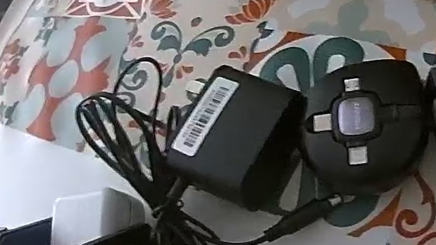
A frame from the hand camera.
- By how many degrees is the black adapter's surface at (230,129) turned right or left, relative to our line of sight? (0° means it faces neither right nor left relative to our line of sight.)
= left by 21°
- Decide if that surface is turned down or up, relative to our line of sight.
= up
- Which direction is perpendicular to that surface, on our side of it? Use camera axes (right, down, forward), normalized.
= x=-0.34, y=-0.48, z=-0.81
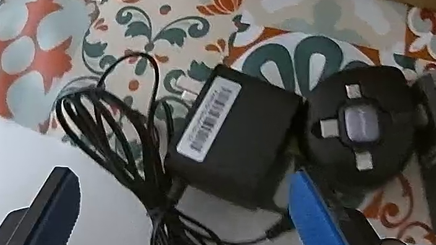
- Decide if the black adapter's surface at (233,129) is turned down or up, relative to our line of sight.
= up
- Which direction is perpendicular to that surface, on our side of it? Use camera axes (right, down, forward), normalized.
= x=-0.08, y=-0.38, z=-0.92
